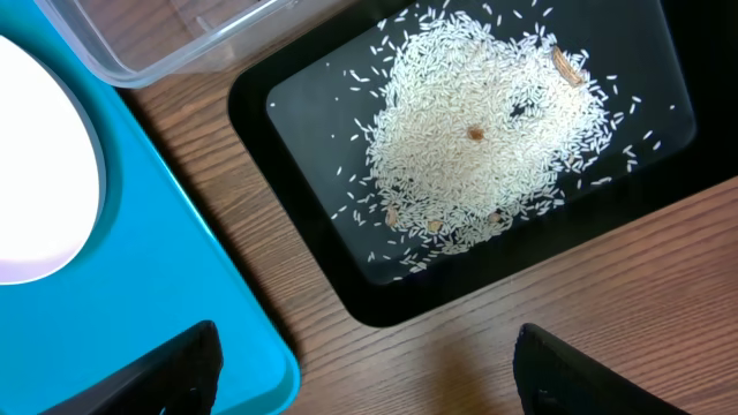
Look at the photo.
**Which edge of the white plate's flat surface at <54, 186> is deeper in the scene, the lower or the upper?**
Lower.

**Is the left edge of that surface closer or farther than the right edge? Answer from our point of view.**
Farther.

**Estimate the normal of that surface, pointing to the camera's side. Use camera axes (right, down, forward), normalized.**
x=-0.08, y=0.27, z=-0.96

